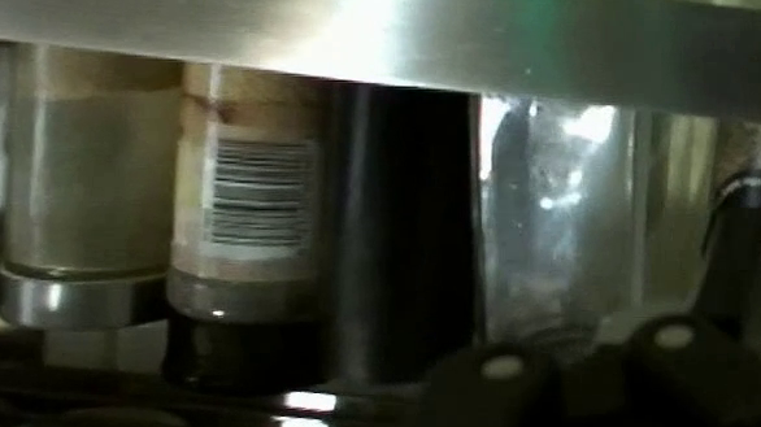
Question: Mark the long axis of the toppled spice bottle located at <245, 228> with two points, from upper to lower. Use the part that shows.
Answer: <255, 68> and <234, 394>

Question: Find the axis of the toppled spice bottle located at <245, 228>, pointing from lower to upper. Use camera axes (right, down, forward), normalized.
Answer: x=0.05, y=-0.98, z=-0.18

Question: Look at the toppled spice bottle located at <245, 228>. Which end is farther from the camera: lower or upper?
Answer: Lower.

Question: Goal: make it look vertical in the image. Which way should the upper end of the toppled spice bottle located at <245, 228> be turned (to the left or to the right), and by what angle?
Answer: Turn it 4° left.

